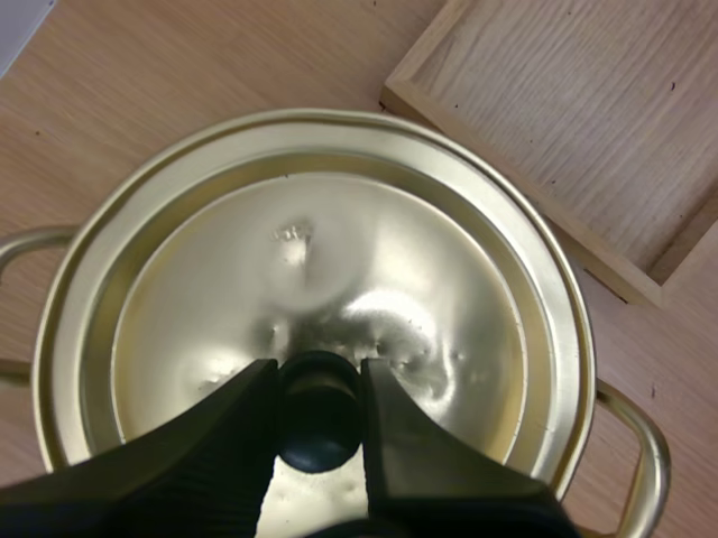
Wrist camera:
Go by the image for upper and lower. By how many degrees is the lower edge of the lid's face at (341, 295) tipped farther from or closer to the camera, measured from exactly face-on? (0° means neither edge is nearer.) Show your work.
Normal (right, down, forward): x=0.03, y=0.07, z=-1.00
Result: farther by 8 deg

